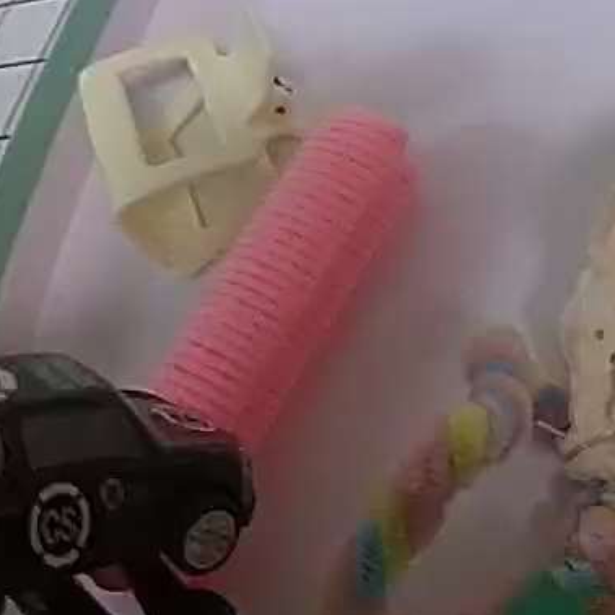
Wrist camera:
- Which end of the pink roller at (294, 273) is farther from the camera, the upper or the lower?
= The upper end
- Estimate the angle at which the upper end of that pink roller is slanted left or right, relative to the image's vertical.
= 31° right
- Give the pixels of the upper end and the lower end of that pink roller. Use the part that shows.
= (391, 122) and (203, 429)
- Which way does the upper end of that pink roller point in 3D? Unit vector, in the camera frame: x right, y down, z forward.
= x=0.49, y=-0.82, z=0.28
